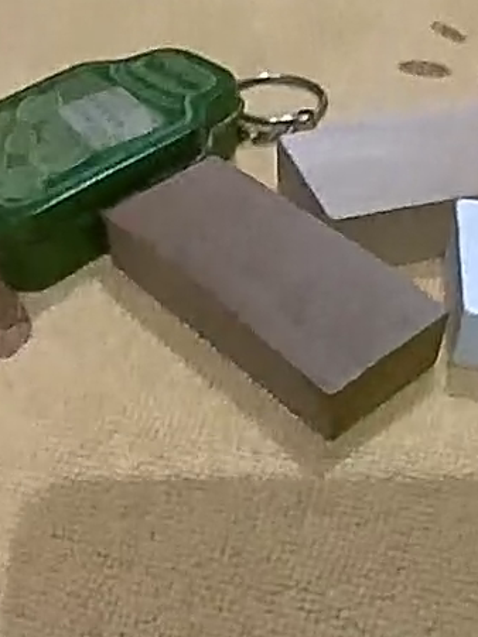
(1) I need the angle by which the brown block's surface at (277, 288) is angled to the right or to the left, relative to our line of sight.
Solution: 0°.
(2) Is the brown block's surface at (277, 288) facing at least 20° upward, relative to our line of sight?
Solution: Yes.
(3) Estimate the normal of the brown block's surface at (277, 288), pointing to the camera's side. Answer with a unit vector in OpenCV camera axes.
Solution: (-0.04, -0.67, -0.74)
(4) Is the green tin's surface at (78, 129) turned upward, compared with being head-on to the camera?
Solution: Yes.
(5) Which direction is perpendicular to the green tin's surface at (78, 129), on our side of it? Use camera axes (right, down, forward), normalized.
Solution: (0.00, -0.68, -0.73)
